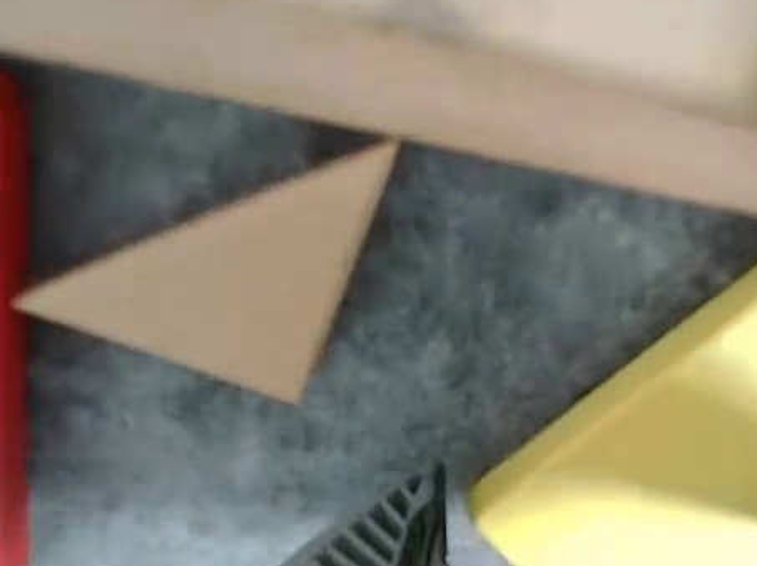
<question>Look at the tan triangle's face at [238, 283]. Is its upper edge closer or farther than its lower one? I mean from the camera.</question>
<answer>Closer.</answer>
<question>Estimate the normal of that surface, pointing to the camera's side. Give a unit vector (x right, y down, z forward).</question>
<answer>(-0.02, 0.28, -0.96)</answer>
